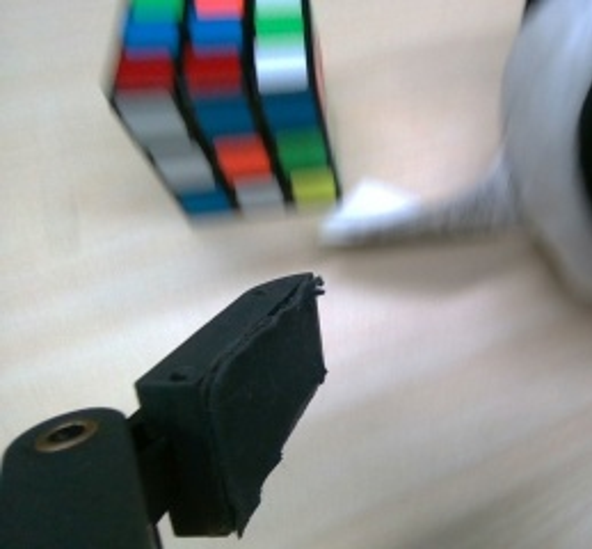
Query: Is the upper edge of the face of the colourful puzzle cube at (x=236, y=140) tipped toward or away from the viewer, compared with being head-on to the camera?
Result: Toward.
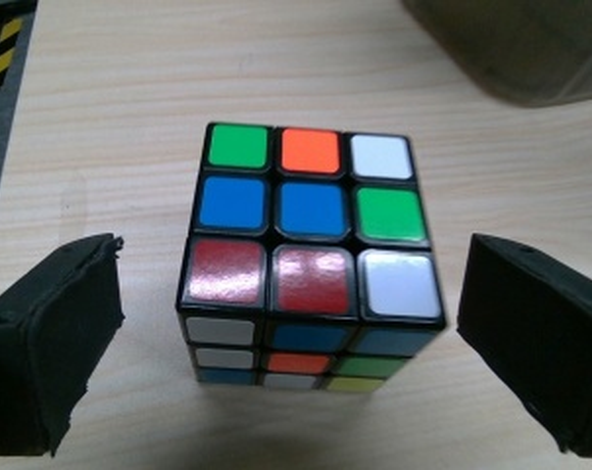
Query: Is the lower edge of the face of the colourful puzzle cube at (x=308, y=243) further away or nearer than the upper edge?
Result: Nearer.
